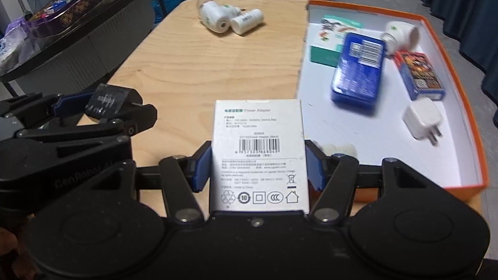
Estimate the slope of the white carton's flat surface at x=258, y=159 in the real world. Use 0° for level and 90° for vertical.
14°

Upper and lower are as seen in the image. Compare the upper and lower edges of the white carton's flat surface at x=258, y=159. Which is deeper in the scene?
upper

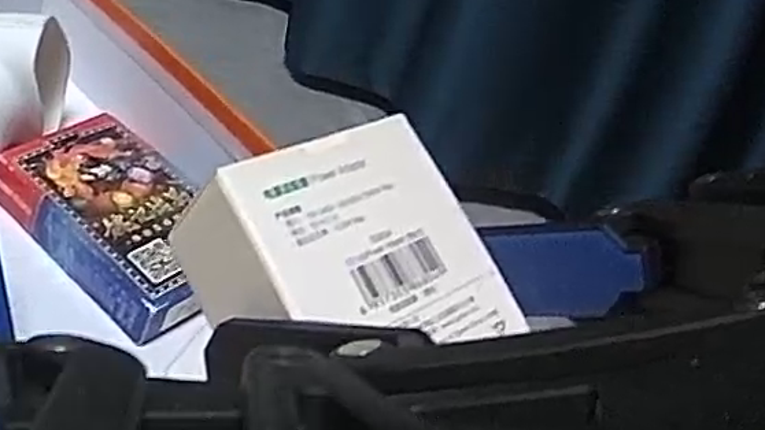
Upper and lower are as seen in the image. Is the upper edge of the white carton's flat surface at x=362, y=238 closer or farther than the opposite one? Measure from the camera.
farther

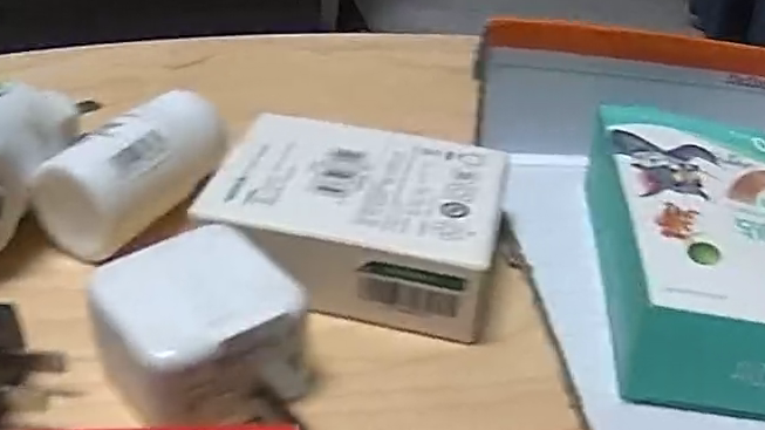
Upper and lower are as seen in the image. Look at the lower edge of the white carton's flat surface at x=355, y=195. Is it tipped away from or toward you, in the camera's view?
toward

